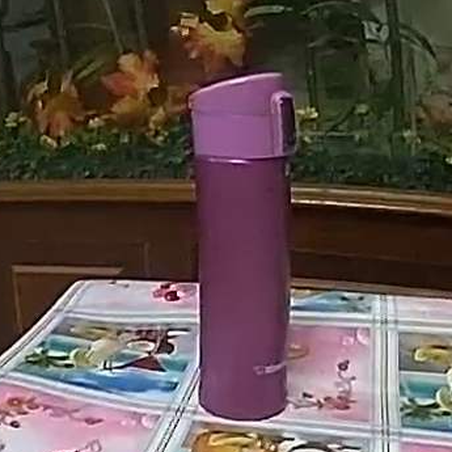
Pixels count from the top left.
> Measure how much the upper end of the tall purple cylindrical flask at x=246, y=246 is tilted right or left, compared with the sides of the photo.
0 degrees
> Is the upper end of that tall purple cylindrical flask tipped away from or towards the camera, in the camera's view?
Towards the camera
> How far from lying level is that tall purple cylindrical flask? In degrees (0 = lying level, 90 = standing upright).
88 degrees
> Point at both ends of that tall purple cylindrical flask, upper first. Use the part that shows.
x=241, y=72 and x=239, y=420
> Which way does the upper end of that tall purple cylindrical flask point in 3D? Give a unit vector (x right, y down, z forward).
[0.01, -0.97, -0.25]
